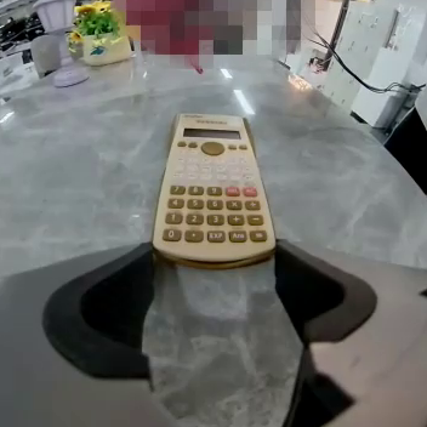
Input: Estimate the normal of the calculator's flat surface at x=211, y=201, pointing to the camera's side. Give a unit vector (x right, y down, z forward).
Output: x=0.09, y=-0.51, z=-0.85
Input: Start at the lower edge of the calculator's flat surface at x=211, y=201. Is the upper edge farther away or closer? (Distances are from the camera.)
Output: Farther away.
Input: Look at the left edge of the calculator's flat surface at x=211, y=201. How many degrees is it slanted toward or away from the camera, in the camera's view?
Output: 6° toward.
